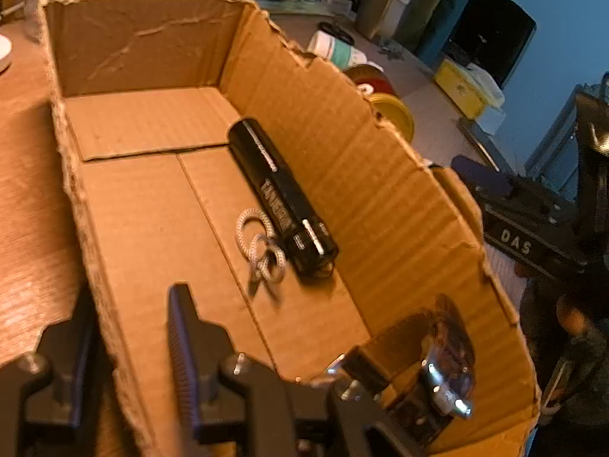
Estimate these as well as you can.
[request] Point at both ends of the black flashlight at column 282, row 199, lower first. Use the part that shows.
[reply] column 324, row 279 and column 236, row 122
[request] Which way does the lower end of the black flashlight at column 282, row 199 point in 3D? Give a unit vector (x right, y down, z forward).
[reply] (0.46, 0.82, -0.35)
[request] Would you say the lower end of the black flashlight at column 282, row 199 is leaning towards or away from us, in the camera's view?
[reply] towards us
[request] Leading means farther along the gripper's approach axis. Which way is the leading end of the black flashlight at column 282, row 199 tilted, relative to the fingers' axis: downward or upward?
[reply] upward
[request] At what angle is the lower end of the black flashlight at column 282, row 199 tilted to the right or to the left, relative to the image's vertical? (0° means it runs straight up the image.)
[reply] 29 degrees to the right
